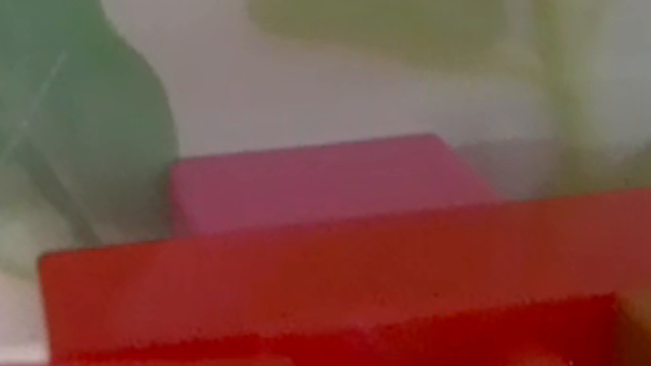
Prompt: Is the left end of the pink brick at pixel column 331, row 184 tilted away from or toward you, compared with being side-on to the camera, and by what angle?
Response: toward by 18 deg

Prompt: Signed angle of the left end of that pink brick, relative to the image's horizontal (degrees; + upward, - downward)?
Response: -6

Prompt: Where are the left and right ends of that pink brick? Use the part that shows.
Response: column 168, row 201 and column 499, row 166

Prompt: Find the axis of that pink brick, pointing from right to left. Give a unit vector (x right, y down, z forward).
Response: (-0.95, 0.11, -0.30)

